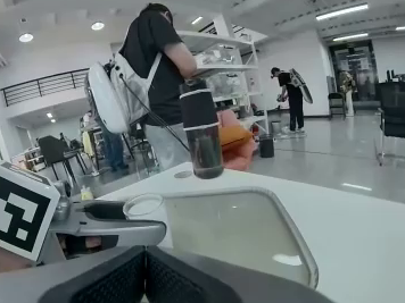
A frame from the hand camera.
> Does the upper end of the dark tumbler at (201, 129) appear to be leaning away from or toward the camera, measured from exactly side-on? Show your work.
Ends: upper (191, 79); lower (209, 178)
Axis, lower to upper (right, down, forward): [-0.16, -0.95, -0.26]
Result: Toward the camera
